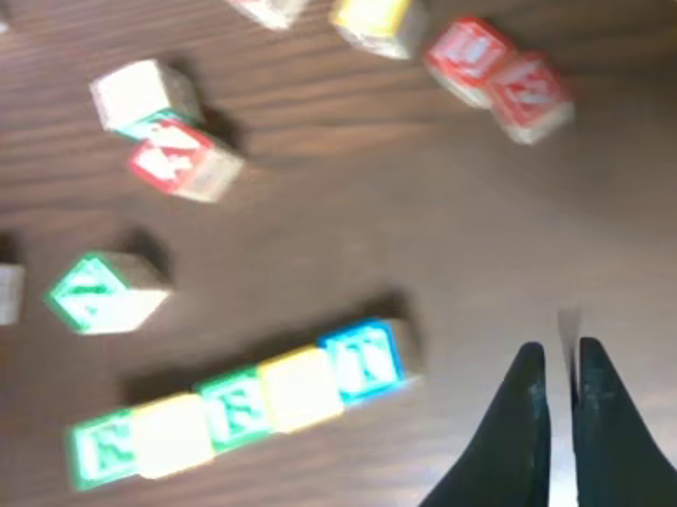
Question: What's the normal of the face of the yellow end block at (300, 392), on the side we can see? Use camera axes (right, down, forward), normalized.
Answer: x=-0.39, y=-0.10, z=-0.91

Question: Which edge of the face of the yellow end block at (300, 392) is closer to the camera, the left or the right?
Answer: Right.

